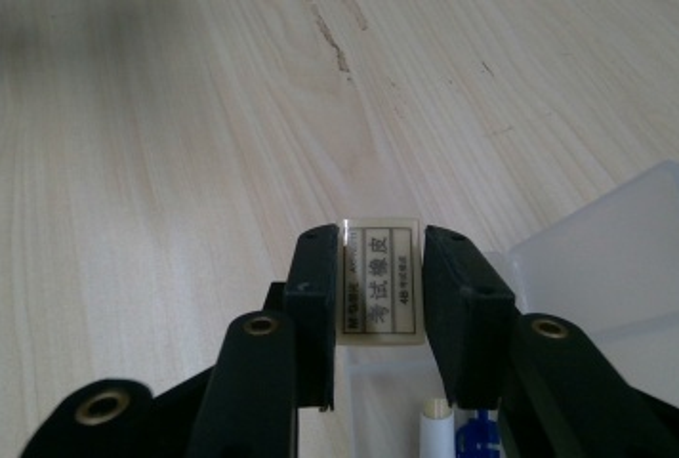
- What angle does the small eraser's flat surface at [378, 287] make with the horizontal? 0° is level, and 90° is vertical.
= 11°
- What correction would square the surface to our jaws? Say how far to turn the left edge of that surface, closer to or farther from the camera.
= turn it closer to the camera by 2°
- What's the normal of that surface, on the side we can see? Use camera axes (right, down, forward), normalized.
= (-0.03, -0.25, -0.97)
